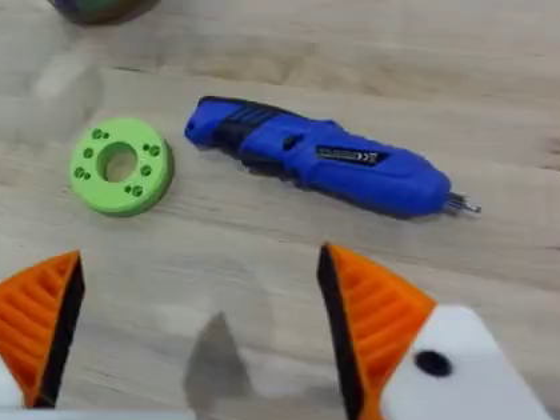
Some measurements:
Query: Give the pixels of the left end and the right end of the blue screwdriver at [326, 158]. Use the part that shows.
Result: [190, 112] and [480, 211]
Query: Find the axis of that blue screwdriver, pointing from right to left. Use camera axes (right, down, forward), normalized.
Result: (-0.91, -0.37, 0.18)
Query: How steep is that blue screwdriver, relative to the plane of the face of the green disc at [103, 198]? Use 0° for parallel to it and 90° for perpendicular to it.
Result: 2°
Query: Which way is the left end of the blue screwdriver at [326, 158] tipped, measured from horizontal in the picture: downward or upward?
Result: Up
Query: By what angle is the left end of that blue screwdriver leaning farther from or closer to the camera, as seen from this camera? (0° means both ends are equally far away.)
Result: Farther by 8°
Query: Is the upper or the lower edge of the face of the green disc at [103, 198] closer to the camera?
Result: Lower
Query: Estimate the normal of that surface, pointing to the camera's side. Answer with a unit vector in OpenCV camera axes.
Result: (-0.03, -0.31, -0.95)
